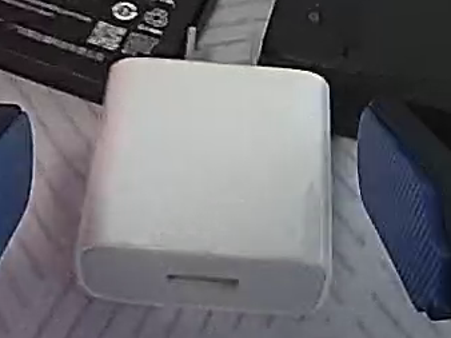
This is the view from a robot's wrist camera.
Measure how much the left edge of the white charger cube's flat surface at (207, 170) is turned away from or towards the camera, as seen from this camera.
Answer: 4° towards
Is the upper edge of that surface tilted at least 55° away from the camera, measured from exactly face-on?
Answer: no
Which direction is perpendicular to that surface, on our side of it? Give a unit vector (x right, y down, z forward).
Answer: (0.07, -0.50, -0.86)
